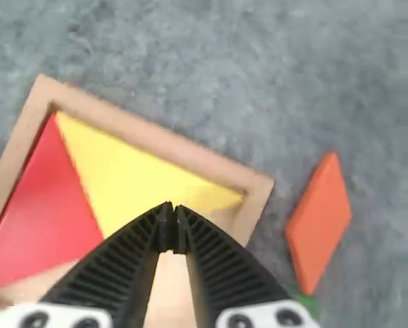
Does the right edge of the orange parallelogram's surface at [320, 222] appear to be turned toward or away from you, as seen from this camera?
away
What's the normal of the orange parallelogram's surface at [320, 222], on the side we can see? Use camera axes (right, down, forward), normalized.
x=0.19, y=0.03, z=-0.98
